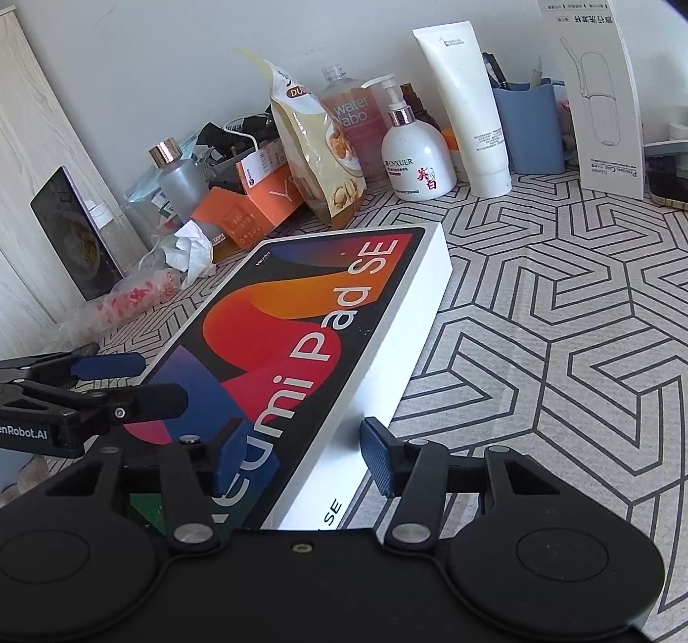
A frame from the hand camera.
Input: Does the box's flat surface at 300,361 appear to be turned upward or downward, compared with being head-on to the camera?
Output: upward
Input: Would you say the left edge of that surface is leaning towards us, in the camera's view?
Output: no
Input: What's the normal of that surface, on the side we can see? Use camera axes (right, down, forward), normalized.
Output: x=-0.34, y=-0.73, z=-0.59
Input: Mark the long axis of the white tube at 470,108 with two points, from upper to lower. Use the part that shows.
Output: 438,23 and 493,197
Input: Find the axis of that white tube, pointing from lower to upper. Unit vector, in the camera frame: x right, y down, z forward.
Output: x=-0.33, y=-0.77, z=-0.55
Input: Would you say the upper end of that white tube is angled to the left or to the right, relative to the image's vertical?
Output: to the left
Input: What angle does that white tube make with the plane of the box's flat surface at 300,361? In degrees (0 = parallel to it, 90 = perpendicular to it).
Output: 87°
